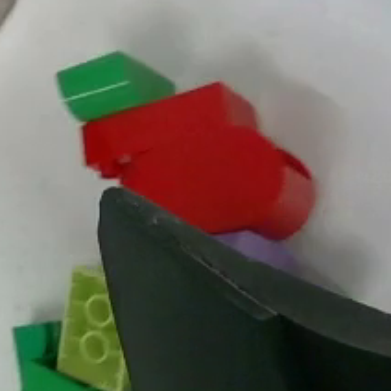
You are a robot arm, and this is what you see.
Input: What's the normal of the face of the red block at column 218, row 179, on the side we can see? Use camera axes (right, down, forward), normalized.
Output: (-0.41, -0.18, -0.90)
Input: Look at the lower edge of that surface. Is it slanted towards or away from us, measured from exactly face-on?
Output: Towards us
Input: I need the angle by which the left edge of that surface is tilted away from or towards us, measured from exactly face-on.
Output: 23° away from us
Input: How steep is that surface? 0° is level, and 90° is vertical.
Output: 9°
